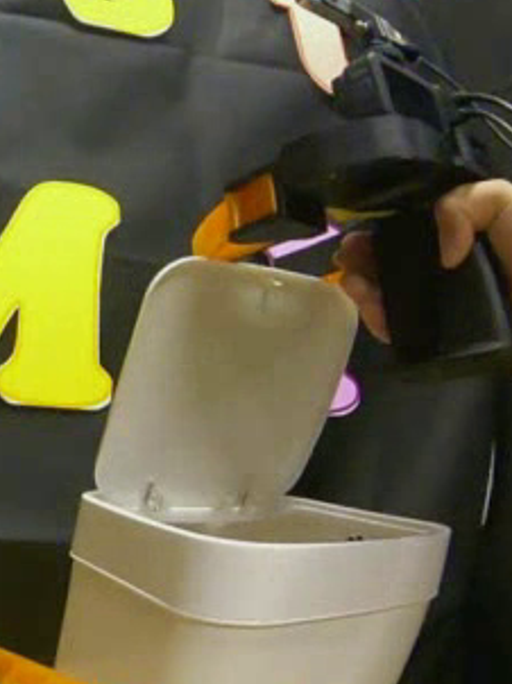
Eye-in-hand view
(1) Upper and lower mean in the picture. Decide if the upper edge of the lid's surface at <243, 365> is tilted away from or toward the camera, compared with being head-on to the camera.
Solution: toward
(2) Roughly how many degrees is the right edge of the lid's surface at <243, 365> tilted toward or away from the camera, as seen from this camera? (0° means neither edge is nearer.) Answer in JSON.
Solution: {"direction": "away", "degrees": 22}
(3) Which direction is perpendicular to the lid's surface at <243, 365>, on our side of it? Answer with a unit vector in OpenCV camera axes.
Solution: x=0.38, y=0.26, z=-0.89
